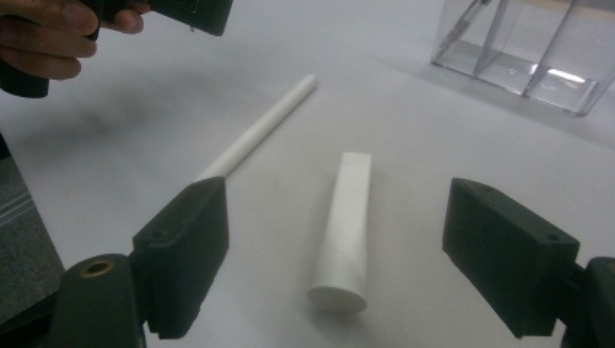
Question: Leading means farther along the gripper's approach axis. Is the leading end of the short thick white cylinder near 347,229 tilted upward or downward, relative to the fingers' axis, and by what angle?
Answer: 28° up.

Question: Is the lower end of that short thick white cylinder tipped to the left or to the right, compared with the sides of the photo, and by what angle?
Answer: 7° left.

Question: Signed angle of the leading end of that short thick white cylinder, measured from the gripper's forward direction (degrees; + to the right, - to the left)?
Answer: 12

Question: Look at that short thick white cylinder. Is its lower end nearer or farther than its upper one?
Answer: Nearer.

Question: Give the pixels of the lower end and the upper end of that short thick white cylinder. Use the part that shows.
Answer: 337,311 and 356,153

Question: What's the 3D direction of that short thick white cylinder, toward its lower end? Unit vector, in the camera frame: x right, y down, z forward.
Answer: [-0.19, 0.70, -0.69]

